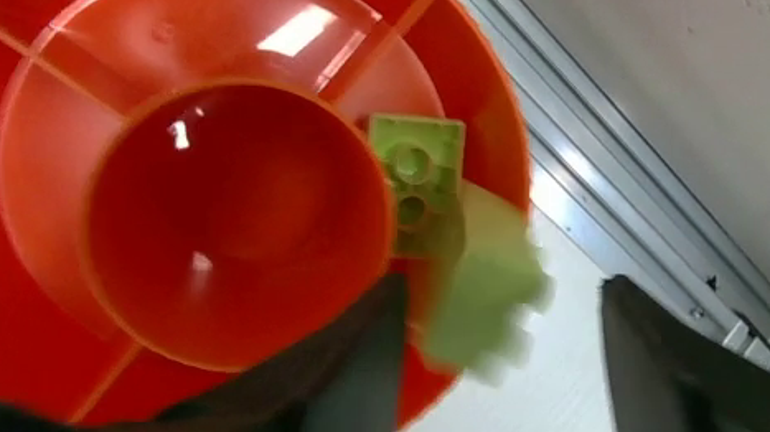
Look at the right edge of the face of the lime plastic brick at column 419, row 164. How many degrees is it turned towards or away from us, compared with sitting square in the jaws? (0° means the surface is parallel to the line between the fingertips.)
10° away from us.

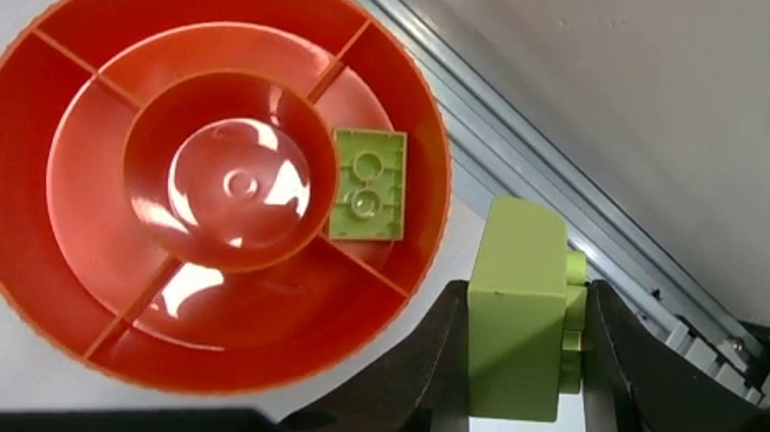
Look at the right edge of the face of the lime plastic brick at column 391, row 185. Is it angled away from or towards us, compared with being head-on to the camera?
Away from us.

